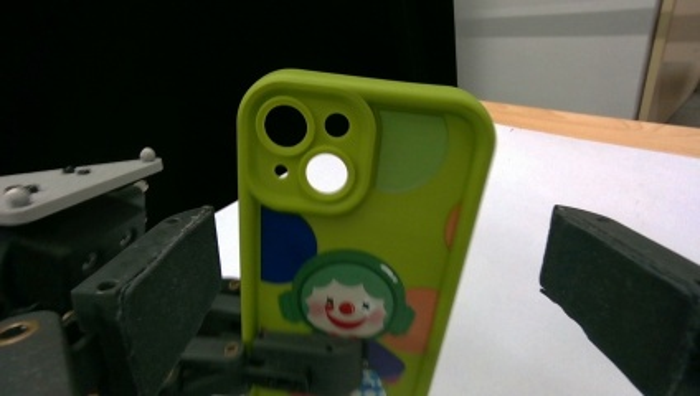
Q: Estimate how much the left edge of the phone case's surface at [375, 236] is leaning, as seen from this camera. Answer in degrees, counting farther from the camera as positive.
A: 1
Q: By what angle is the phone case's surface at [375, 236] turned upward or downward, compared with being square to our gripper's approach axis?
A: Downward by 5 degrees.
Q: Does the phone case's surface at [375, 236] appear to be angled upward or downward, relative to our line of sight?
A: Downward.
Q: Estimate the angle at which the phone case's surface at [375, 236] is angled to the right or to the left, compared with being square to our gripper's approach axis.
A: To the left by 5 degrees.
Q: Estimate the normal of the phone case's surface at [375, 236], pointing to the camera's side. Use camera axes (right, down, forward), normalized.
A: x=-0.08, y=0.38, z=-0.92
